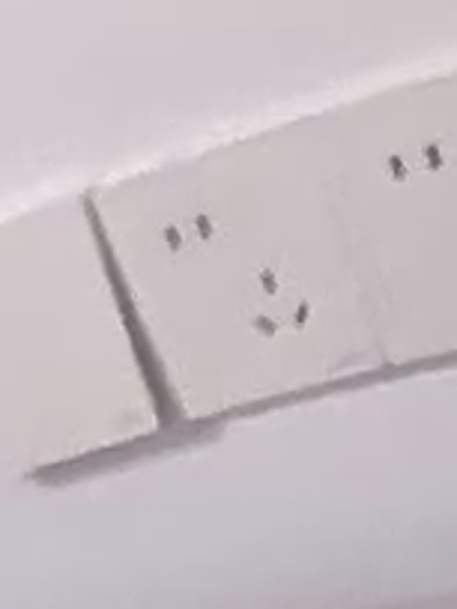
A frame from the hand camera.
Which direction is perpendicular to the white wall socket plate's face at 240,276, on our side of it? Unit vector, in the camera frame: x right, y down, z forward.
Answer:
x=-0.44, y=0.40, z=-0.80
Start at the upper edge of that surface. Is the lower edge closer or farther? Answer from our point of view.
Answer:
farther
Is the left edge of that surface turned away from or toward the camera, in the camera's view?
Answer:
away from the camera
